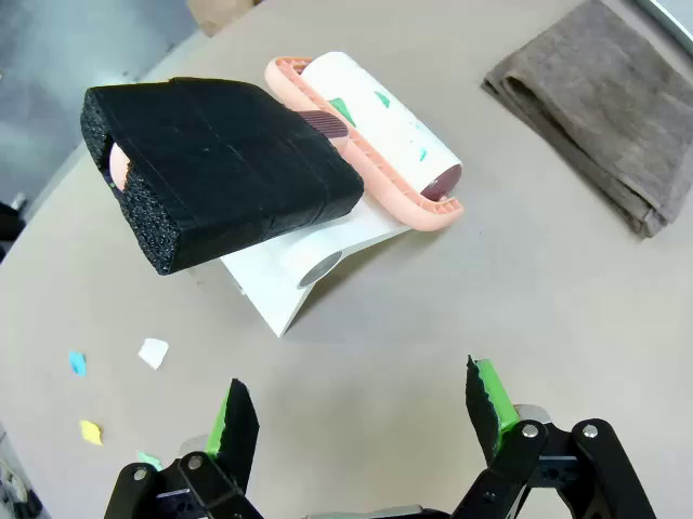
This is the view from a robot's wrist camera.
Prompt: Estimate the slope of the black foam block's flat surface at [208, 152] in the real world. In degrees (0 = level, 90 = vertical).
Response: 50°.

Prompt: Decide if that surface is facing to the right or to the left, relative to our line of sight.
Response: Right.

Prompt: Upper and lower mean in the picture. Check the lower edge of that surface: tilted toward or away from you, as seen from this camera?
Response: Toward.

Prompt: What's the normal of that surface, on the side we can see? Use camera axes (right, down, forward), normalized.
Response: [0.52, -0.57, -0.64]

